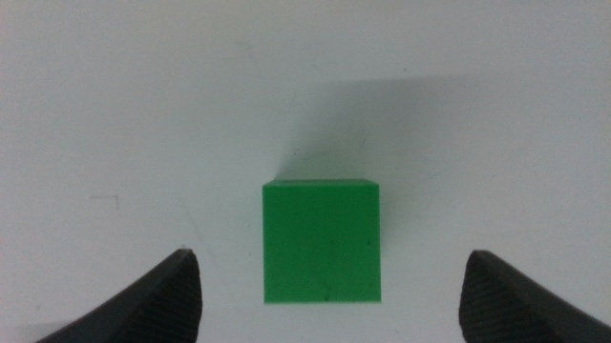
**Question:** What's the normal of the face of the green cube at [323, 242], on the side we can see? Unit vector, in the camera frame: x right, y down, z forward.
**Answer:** [0.02, 0.05, -1.00]

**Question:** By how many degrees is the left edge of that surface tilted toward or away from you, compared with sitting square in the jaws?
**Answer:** toward me by 2°

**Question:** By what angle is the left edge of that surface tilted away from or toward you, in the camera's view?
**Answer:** toward me by 4°

